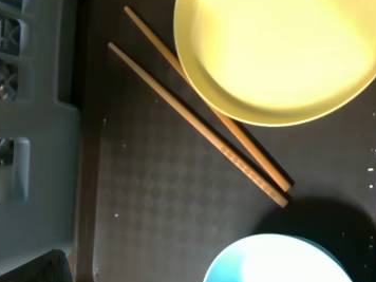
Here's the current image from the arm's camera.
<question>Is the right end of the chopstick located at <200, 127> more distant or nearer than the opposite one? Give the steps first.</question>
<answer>Ends: right <285, 205>; left <108, 43>
Axis, left to right (right, down, forward): [0.65, 0.62, -0.43]
Result: Nearer.</answer>
